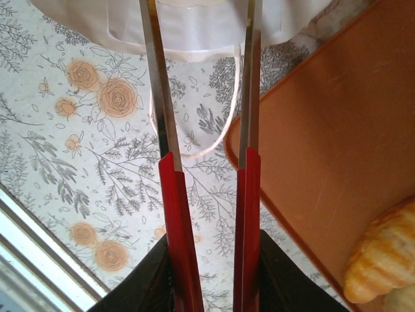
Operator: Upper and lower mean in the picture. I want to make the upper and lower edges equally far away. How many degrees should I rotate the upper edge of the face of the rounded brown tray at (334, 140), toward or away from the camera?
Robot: Turn it 8 deg away from the camera
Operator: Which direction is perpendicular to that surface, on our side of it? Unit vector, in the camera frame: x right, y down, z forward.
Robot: x=0.03, y=0.17, z=-0.98
